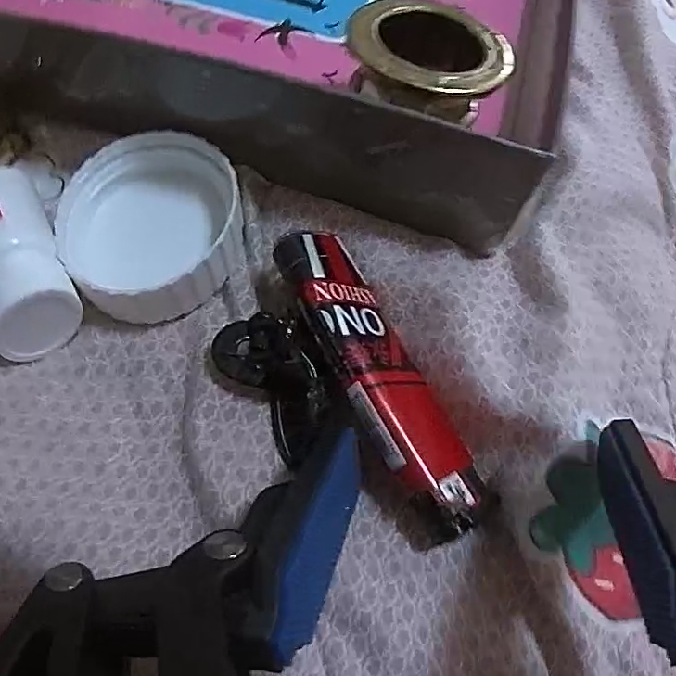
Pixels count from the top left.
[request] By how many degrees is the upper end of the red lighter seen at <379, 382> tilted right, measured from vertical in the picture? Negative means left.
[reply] -30
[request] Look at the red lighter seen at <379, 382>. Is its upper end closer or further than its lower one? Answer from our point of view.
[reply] further
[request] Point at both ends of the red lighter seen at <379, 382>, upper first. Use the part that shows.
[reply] <297, 229> and <469, 529>
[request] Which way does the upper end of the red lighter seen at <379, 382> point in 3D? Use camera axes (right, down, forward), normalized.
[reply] (-0.46, -0.85, 0.27)
